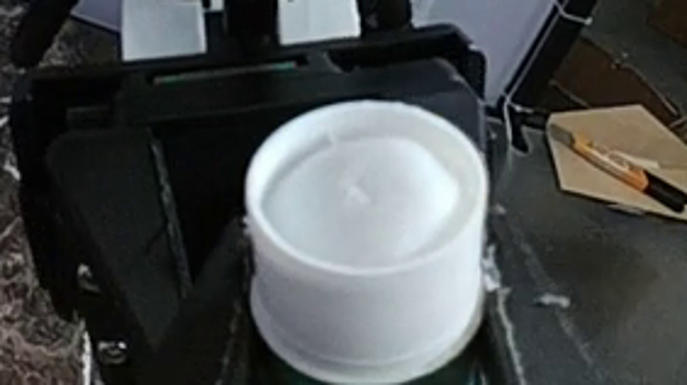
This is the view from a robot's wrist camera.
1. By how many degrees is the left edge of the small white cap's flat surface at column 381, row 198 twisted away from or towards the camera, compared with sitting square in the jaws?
away by 2°
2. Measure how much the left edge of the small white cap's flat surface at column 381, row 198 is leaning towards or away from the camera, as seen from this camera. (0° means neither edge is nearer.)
away by 1°
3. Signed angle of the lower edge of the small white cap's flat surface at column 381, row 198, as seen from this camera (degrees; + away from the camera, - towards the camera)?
-21
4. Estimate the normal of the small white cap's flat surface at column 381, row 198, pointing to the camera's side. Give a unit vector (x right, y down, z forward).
(-0.06, -0.37, -0.93)
